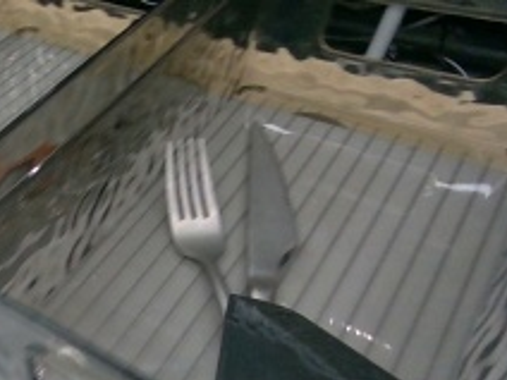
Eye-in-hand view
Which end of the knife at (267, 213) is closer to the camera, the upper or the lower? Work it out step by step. Ends: upper (263, 123); lower (270, 299)
Axis, lower to upper (right, down, forward): x=-0.03, y=-0.66, z=0.75
Result: Lower.
